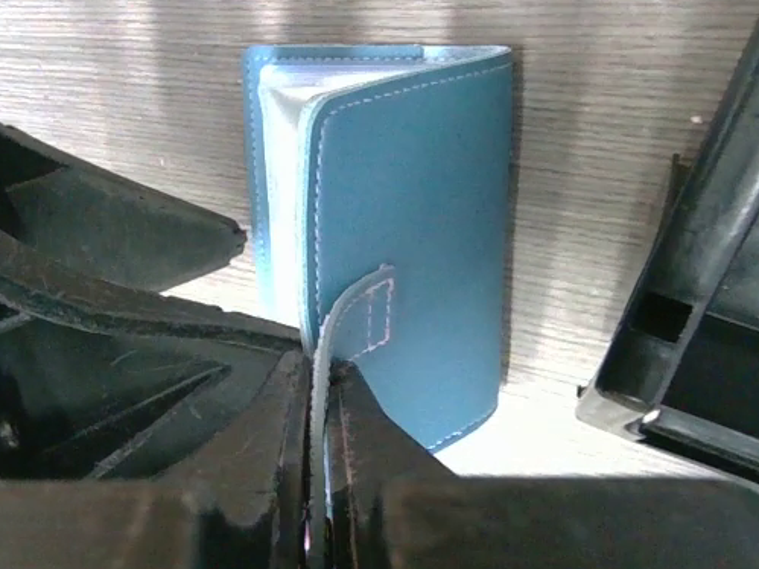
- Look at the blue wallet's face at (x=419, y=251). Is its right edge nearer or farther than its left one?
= Farther
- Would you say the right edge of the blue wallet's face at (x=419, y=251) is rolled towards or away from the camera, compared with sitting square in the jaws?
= Away
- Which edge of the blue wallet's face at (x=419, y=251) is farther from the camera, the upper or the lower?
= Lower
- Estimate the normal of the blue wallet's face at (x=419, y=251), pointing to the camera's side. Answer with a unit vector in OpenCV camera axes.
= (0.74, 0.28, -0.61)
